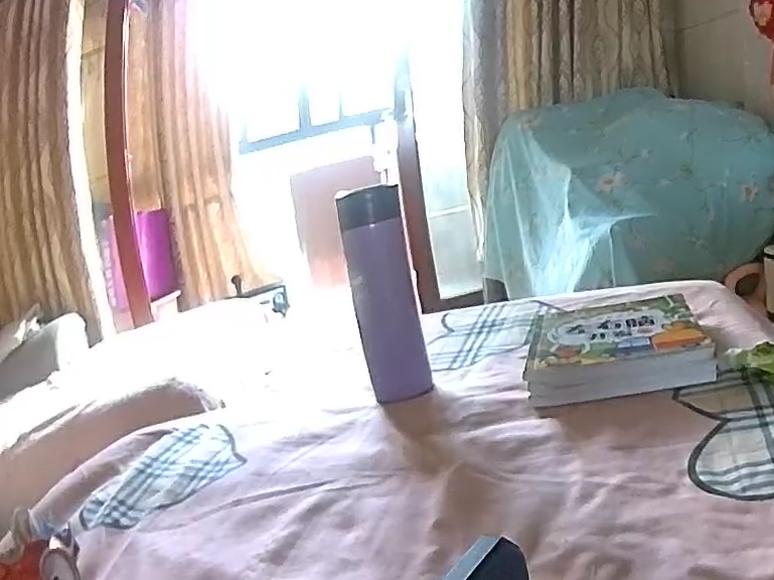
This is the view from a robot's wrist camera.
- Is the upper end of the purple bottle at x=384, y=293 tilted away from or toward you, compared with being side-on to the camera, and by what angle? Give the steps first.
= Ends: upper x=371, y=185; lower x=404, y=400
Axis, lower to upper (right, down, forward): (-0.17, -0.98, -0.11)
Result: Toward by 7 degrees
